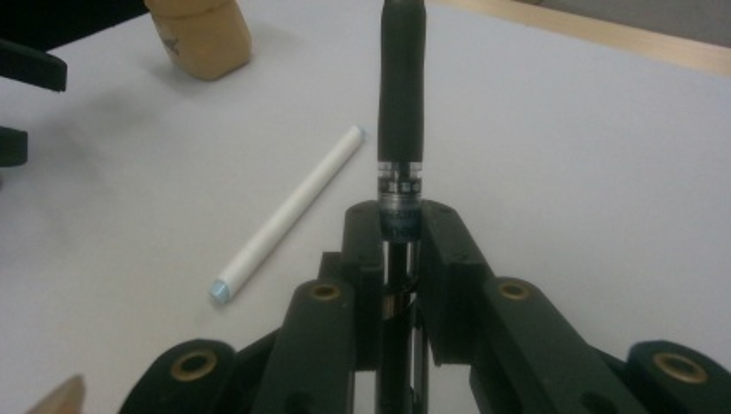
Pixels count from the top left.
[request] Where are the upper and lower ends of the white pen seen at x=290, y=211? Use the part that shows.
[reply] x=361, y=129 and x=214, y=299
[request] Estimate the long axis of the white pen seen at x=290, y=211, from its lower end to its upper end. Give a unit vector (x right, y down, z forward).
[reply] (0.50, -0.69, 0.53)
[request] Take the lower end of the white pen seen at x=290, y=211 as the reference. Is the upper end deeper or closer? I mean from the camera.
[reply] deeper
